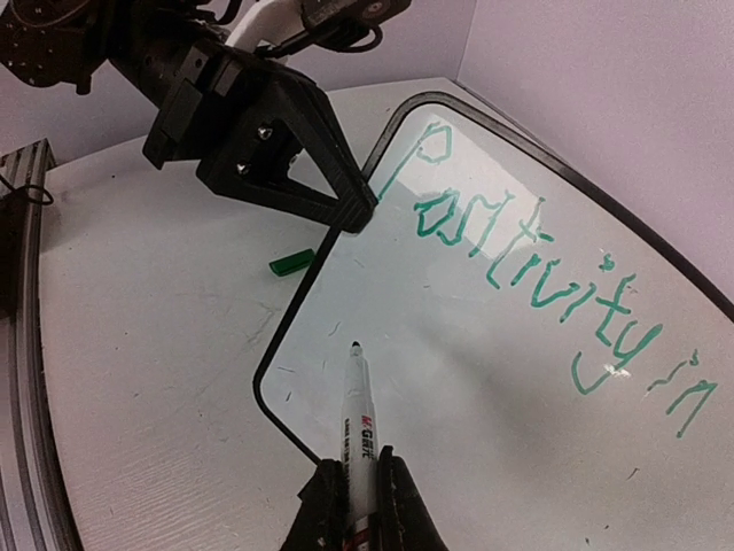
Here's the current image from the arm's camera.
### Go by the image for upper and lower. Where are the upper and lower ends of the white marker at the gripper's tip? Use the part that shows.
(x=355, y=342) and (x=363, y=550)

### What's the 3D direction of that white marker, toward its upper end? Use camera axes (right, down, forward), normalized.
x=-0.04, y=-0.31, z=0.95

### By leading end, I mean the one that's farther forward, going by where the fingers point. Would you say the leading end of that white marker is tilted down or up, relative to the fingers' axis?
down

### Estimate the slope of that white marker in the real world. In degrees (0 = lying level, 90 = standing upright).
33 degrees

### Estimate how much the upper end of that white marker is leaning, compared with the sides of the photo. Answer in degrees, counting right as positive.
-2

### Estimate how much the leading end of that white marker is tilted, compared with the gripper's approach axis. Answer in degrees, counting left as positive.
1

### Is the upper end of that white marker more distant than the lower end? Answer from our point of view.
yep

